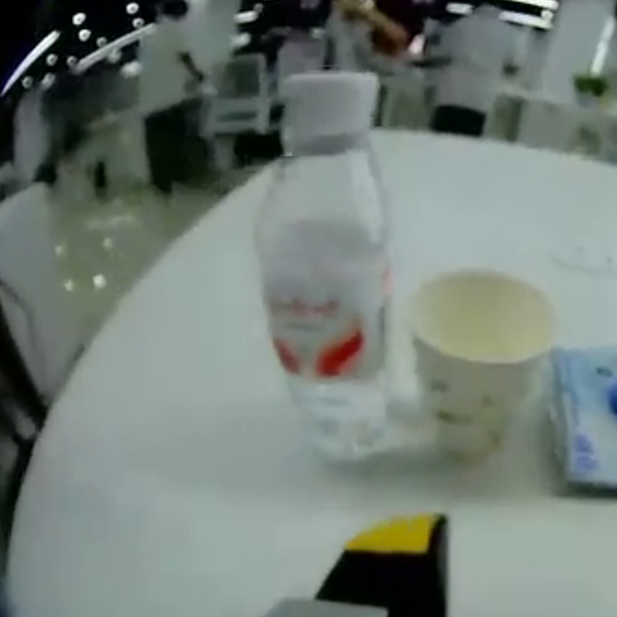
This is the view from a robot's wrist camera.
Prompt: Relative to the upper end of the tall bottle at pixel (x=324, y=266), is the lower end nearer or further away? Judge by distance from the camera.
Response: Further away.

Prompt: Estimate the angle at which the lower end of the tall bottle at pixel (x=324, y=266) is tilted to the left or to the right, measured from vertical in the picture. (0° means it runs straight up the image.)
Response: 3 deg to the right.

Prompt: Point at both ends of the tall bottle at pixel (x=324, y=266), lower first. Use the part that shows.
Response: (x=353, y=459) and (x=332, y=73)

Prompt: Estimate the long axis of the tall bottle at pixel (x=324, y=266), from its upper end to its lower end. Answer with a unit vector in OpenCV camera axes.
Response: [0.13, 0.90, 0.41]

